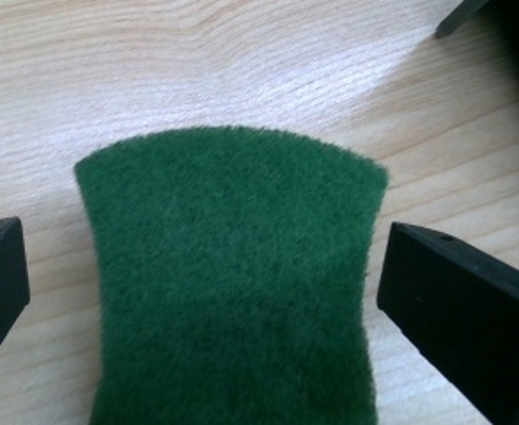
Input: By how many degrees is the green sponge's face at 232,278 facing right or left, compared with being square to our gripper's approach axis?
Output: left by 2°
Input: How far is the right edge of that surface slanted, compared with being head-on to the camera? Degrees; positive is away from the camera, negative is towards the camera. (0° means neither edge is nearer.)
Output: 8
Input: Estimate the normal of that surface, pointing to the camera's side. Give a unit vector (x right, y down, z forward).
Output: (0.20, -0.16, -0.97)
